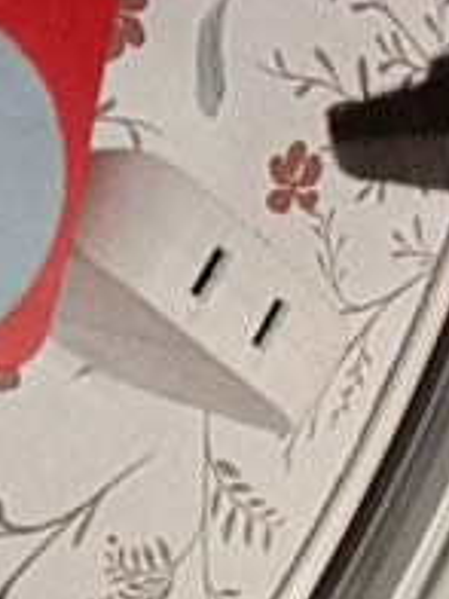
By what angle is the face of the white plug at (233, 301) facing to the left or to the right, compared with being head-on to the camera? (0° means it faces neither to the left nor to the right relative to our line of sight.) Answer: to the right by 39°
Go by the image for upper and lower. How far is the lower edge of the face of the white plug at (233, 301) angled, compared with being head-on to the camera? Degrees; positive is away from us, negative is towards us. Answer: 10
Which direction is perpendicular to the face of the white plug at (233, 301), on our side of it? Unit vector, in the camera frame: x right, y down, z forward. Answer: (0.61, 0.14, -0.78)
